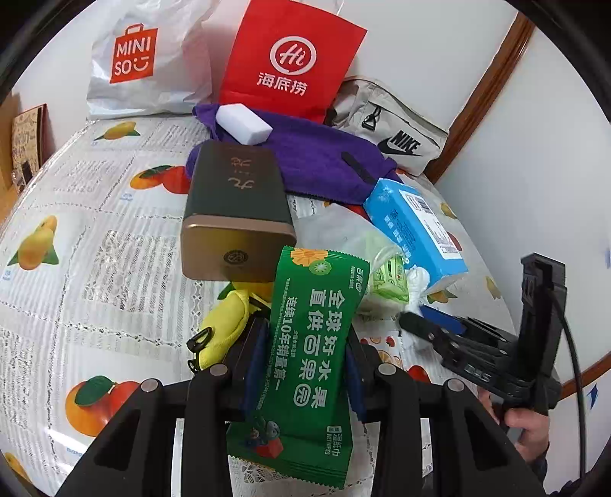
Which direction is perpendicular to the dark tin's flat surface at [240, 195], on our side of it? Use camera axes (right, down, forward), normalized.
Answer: [0.37, -0.61, -0.71]
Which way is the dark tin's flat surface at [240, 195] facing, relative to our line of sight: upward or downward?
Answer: Upward.
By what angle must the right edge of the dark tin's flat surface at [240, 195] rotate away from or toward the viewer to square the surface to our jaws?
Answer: Turn it 20° toward the viewer.
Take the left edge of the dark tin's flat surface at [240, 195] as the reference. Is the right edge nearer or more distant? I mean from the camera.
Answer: More distant.
